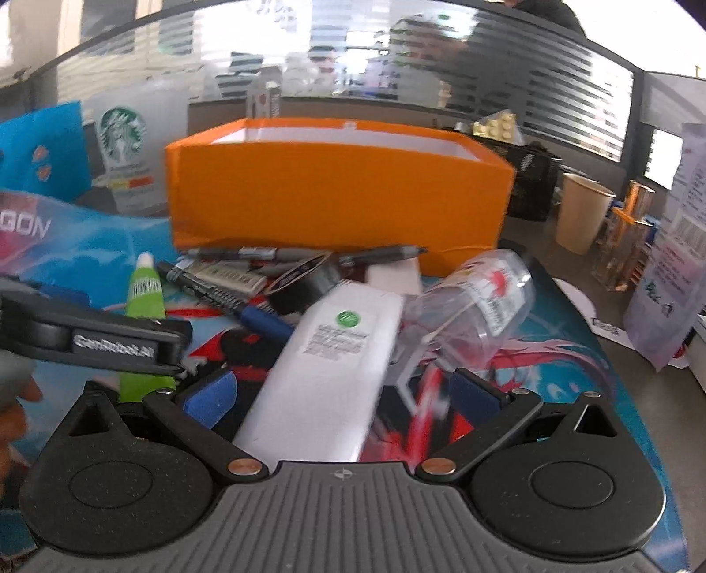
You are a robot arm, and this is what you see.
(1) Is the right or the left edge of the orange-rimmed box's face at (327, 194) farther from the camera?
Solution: left
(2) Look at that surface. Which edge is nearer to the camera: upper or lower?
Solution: upper
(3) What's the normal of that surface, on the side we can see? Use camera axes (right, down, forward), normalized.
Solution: x=-0.07, y=0.54, z=-0.84
